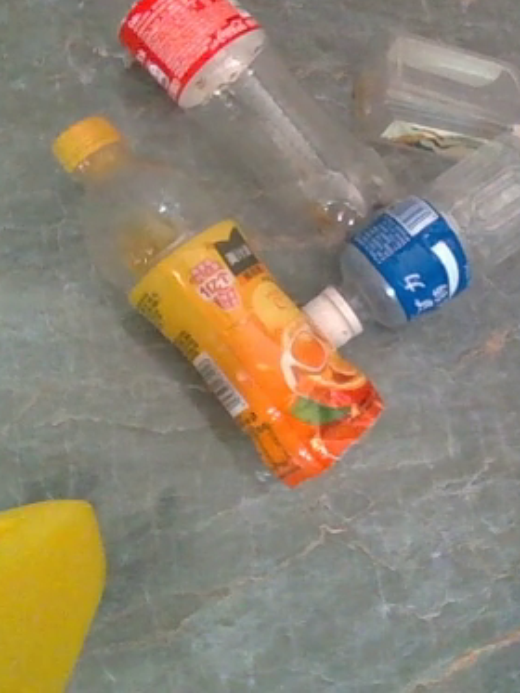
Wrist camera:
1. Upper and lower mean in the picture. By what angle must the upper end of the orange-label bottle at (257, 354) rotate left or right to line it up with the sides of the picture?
Turn it right by 39°.
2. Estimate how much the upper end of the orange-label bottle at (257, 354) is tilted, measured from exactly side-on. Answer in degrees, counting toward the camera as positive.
0
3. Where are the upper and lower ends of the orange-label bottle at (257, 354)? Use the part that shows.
(174, 249) and (340, 456)
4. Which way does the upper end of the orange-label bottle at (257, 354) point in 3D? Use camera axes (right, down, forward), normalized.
[-0.62, -0.78, 0.01]
